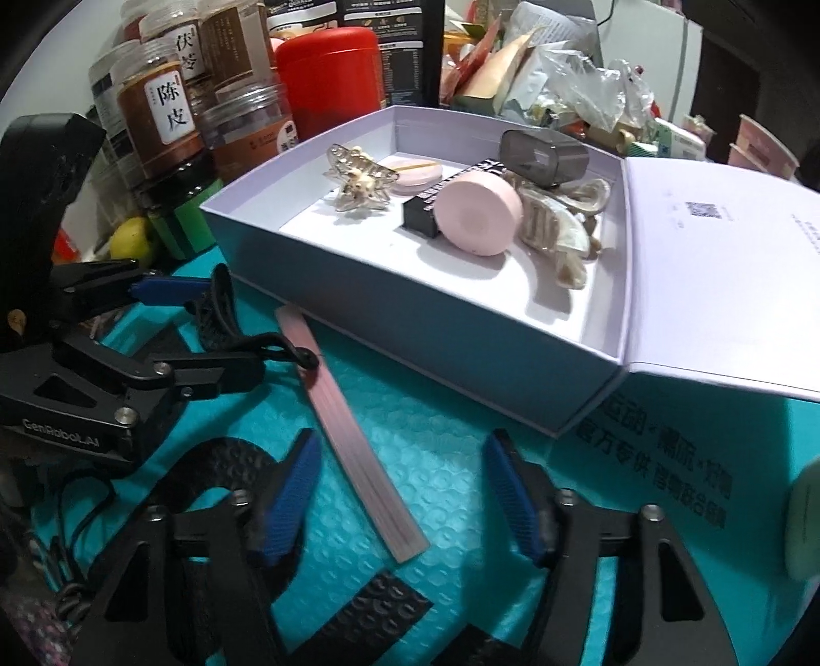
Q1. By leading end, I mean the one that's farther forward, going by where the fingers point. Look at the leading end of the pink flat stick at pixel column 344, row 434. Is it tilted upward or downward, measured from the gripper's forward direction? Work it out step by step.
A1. Ends: upper column 287, row 304; lower column 412, row 558
Axis, lower to upper (right, down, forward): (-0.49, -0.69, 0.53)
Fingers: (-0.02, -0.20, 0.98)
Result: upward

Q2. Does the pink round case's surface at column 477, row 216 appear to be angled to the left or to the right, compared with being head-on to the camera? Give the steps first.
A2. Normal (right, down, forward): (-0.52, 0.65, -0.56)
Result: to the left

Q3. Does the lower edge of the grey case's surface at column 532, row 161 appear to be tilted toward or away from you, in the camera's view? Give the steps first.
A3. Normal (right, down, forward): (-0.76, 0.53, -0.38)
Result: away from me

